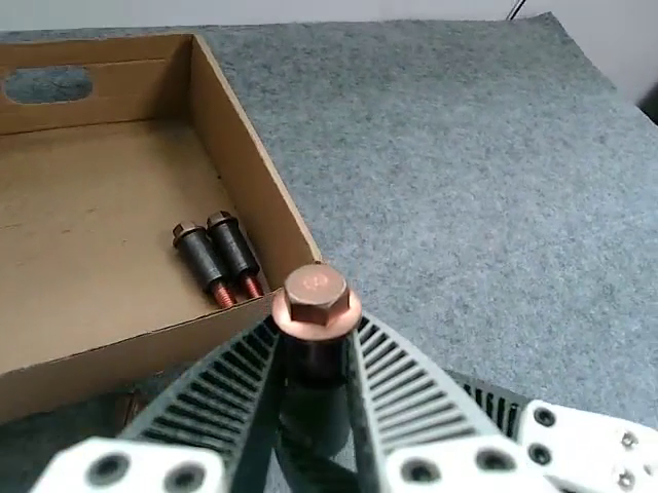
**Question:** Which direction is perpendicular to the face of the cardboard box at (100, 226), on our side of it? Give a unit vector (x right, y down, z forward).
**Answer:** (0.25, -0.60, -0.76)

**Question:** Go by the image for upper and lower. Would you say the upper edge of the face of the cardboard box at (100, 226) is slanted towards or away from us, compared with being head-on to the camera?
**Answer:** away

